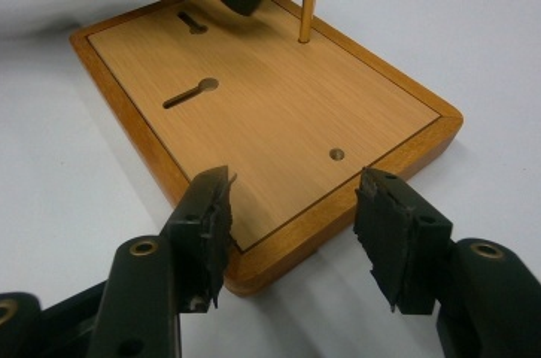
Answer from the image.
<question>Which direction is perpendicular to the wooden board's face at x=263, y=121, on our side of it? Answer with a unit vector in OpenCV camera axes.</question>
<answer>x=-0.02, y=-0.55, z=-0.83</answer>
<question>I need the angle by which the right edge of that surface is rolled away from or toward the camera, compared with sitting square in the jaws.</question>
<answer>3 deg toward.</answer>
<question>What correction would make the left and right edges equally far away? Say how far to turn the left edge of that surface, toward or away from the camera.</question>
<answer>Turn it 3 deg toward the camera.</answer>
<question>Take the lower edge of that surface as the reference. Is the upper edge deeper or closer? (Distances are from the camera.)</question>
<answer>Deeper.</answer>
